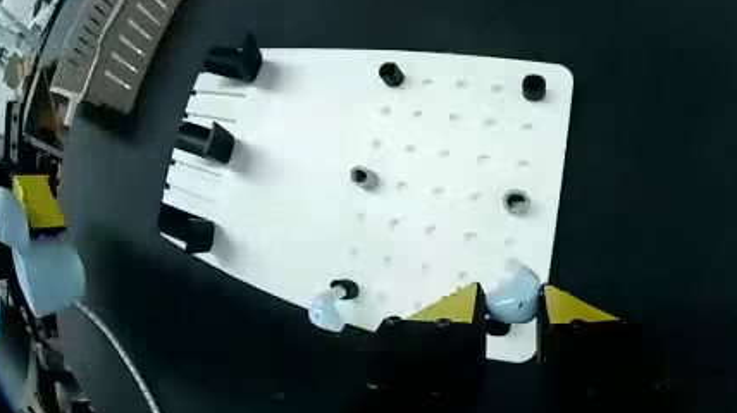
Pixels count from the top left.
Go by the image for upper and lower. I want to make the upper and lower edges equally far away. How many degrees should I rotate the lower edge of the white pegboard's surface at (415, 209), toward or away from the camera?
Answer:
turn it 7° away from the camera
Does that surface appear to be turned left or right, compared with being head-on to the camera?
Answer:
left
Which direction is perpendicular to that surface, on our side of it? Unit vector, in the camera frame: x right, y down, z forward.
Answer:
(-0.43, -0.13, -0.89)
